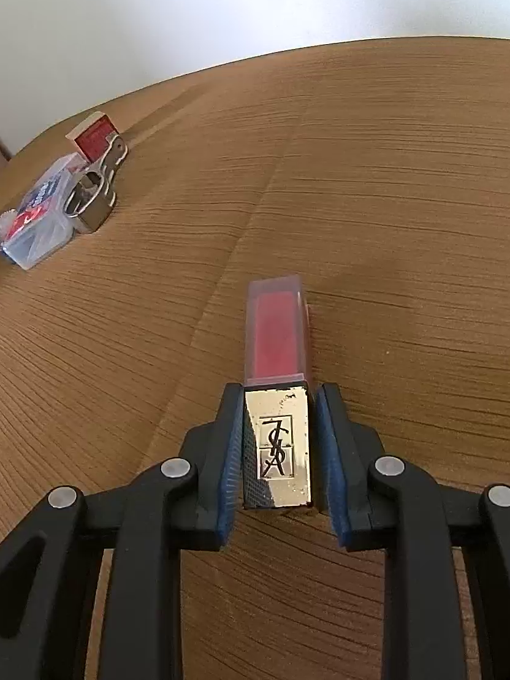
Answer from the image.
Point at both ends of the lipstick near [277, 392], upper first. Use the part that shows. [277, 275] and [277, 508]
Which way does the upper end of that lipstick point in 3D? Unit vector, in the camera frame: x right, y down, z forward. (0.03, -0.84, 0.54)
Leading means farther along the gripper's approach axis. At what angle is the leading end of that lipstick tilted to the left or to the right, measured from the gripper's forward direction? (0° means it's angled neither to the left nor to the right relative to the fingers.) 0 deg
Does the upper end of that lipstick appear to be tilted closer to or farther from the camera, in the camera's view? Farther
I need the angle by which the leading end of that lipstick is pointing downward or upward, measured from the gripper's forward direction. Up by 36 deg
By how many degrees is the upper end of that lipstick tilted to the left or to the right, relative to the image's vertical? 0 deg
